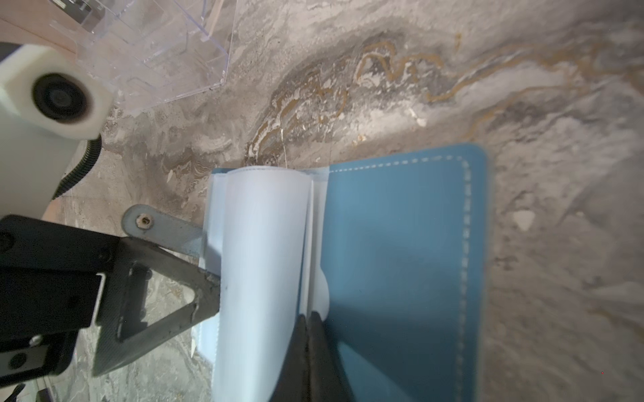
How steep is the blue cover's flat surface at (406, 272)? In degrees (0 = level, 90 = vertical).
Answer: 2°
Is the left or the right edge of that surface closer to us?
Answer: right
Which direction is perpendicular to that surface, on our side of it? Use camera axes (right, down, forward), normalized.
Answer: [-0.48, -0.10, -0.87]
